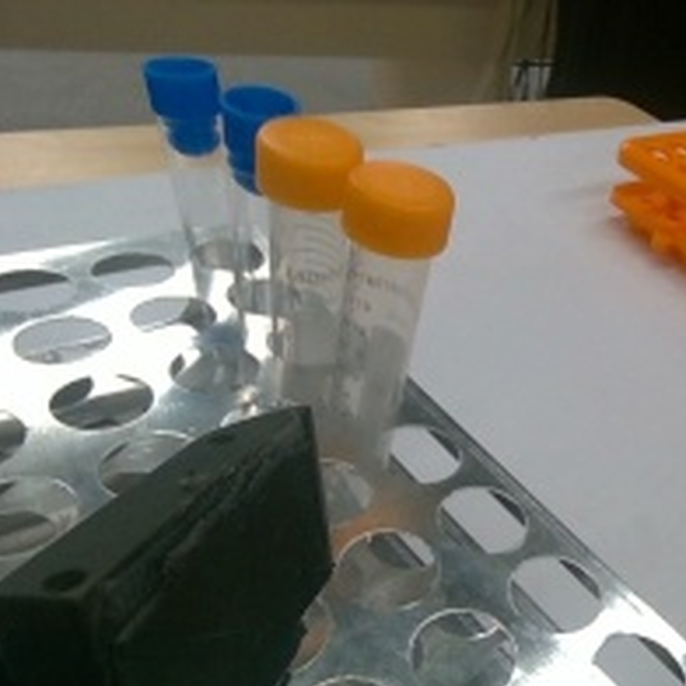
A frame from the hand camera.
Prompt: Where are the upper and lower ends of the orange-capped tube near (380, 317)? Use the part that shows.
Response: (406, 164) and (356, 466)

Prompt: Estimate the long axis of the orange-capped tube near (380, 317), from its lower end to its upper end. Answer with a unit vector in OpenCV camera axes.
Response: x=0.11, y=-0.77, z=-0.63

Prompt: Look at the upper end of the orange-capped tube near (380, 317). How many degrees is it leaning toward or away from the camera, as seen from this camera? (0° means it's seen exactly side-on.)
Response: 39° toward

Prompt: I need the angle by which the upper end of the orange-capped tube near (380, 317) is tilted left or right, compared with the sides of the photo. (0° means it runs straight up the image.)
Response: 9° right

